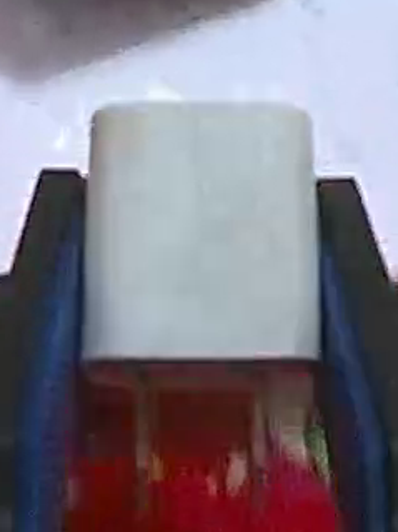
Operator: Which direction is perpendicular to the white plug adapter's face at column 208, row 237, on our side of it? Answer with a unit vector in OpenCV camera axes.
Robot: [0.01, -0.24, -0.97]
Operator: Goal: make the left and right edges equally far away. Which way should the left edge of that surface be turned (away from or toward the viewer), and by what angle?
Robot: turn it away from the viewer by 1°
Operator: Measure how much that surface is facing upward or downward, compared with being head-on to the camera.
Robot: up by 16°
